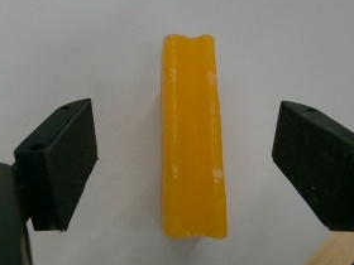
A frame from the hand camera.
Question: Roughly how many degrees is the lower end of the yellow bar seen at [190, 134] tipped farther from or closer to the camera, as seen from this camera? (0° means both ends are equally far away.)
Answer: Closer to the camera by 19 degrees.

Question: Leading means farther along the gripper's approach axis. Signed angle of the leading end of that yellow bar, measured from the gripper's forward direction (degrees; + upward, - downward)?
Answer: 53

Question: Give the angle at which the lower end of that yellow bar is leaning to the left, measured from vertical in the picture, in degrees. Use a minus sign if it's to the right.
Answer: -2

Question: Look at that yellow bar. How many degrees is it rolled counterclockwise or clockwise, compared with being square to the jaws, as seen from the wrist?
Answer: Counterclockwise by 1 degree.

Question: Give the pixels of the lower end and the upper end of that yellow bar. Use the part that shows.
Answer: [194, 237] and [186, 33]

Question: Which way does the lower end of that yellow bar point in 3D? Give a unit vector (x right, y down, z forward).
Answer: x=0.02, y=0.95, z=-0.30

